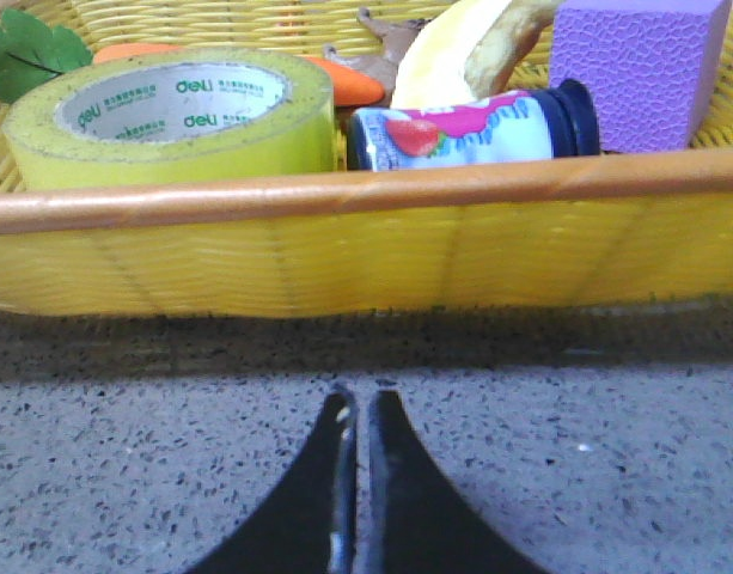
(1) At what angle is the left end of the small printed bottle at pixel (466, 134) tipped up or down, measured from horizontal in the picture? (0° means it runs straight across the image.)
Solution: down by 7 degrees
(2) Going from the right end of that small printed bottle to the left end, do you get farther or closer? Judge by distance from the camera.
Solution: closer
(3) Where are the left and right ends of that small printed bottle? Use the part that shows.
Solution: (346, 149) and (598, 117)
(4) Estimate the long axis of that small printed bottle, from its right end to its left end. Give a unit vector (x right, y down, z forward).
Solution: (-0.98, 0.15, -0.11)
